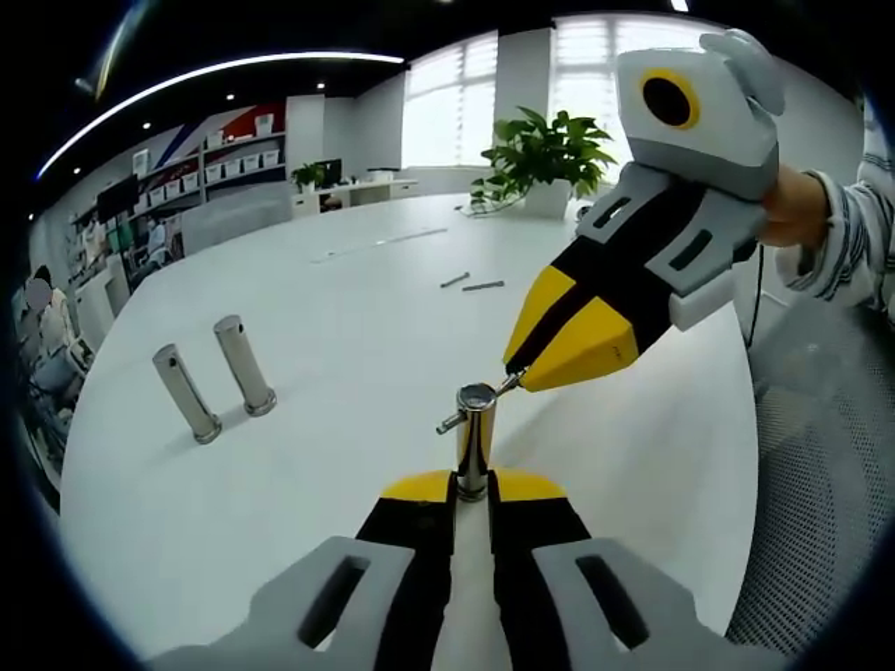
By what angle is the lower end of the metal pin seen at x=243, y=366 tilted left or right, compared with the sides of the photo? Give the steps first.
Ends: lower x=265, y=412; upper x=224, y=317
Result: Right by 23°
